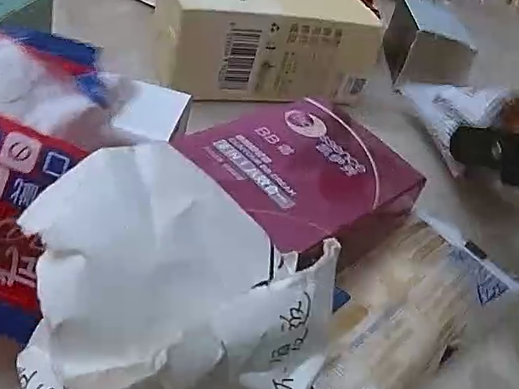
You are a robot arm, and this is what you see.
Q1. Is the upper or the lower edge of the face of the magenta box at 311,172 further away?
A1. upper

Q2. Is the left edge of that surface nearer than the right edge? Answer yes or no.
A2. yes

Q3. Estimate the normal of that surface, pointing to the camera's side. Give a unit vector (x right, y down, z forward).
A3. (0.27, -0.70, -0.66)

